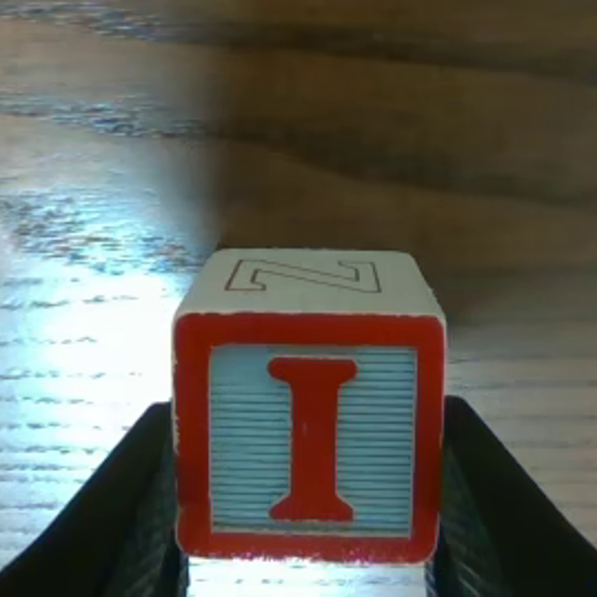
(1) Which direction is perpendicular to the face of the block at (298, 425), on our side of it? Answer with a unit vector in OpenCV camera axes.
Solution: x=-0.02, y=0.25, z=-0.97
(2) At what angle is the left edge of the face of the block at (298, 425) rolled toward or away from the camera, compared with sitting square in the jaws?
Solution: away by 1°
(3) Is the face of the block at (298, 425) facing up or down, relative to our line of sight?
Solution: down
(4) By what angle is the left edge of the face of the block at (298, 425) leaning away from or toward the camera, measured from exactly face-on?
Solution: away by 1°
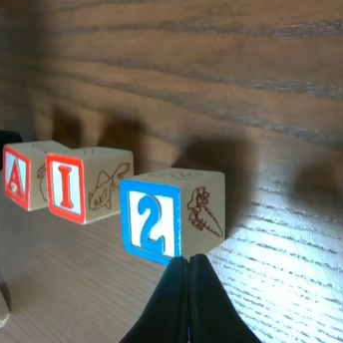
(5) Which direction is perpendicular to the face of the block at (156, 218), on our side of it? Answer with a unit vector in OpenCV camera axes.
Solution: x=-0.62, y=0.15, z=-0.77
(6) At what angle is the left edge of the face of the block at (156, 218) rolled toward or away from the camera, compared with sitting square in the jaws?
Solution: away by 36°
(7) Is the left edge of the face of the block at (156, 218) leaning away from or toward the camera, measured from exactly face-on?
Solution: away
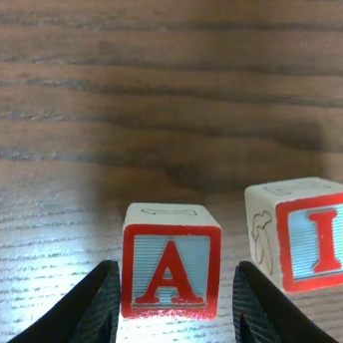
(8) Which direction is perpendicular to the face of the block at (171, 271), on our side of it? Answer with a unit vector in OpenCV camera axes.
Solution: x=0.10, y=0.04, z=-0.99
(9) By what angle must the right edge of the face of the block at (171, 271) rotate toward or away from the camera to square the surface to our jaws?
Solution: turn it toward the camera by 6°
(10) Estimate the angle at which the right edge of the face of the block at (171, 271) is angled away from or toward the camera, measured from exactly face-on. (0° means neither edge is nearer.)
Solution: away by 6°
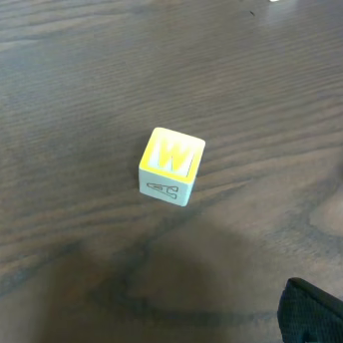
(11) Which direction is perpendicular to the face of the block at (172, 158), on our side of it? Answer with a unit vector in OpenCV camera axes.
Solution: x=0.05, y=-0.43, z=-0.90
